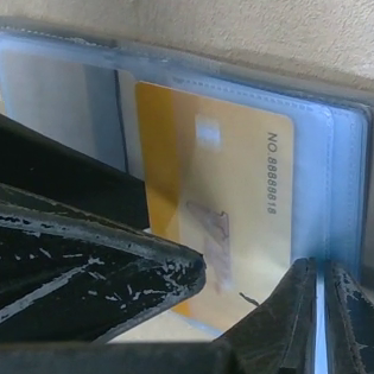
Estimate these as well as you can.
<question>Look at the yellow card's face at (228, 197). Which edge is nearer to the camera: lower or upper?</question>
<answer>the upper edge</answer>
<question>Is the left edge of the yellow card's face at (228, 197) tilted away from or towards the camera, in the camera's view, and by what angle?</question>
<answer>40° away from the camera</answer>
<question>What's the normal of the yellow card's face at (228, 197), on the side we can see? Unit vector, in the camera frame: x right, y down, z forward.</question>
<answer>x=-0.64, y=0.37, z=-0.67</answer>
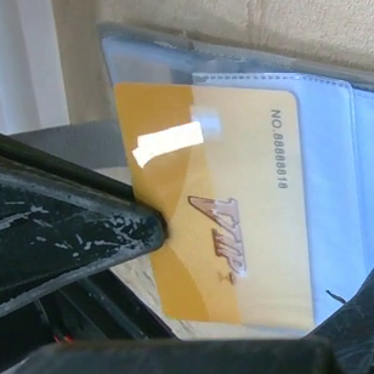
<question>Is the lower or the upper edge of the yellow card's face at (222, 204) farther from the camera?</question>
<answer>the lower edge</answer>
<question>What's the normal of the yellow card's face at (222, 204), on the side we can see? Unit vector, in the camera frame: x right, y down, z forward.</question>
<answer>x=-0.52, y=0.44, z=-0.73</answer>
